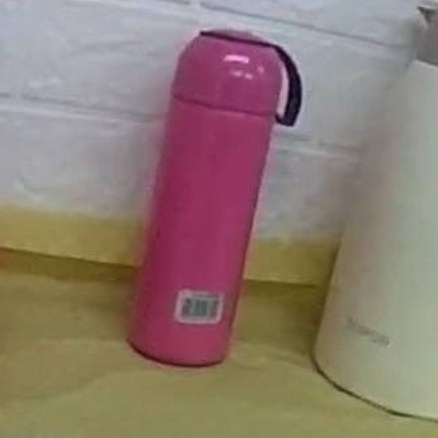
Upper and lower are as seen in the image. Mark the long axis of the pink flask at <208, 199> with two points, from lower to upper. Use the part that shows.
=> <177, 367> and <242, 32>
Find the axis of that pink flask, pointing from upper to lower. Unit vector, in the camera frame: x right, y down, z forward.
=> x=-0.18, y=0.97, z=0.18
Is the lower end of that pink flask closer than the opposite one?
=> no
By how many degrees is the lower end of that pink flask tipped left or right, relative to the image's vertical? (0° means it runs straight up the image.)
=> left by 11 deg
